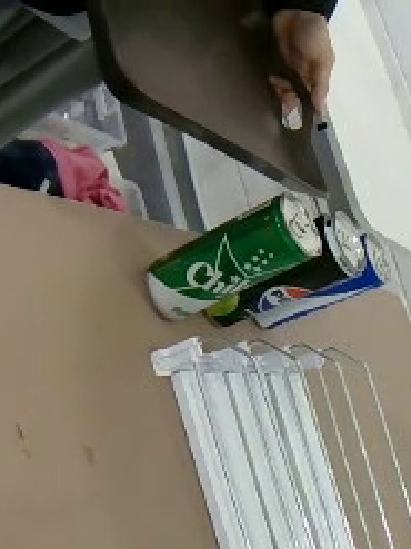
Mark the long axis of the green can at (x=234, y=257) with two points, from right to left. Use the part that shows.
(x=317, y=216) and (x=151, y=300)
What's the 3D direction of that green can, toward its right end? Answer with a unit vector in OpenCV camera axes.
x=0.75, y=-0.39, z=-0.53
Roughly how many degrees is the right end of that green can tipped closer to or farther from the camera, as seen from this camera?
30 degrees closer
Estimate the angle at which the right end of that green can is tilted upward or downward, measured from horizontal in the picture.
27 degrees up
